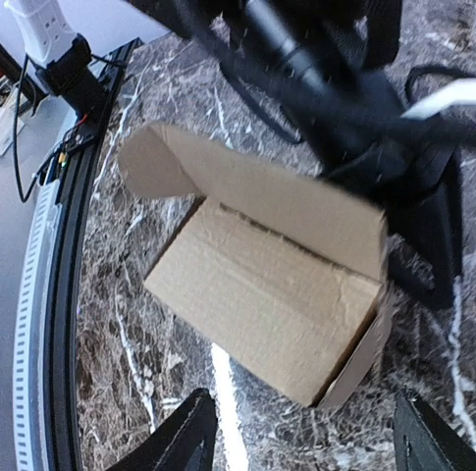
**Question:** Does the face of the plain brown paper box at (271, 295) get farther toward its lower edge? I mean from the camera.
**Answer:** no

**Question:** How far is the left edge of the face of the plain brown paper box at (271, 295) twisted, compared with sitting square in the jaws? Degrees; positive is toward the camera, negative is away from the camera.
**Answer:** -11

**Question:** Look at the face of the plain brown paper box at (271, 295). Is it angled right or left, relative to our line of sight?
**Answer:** left

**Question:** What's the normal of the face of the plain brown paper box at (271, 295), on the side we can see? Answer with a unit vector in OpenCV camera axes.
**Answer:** (-0.37, -0.42, -0.83)

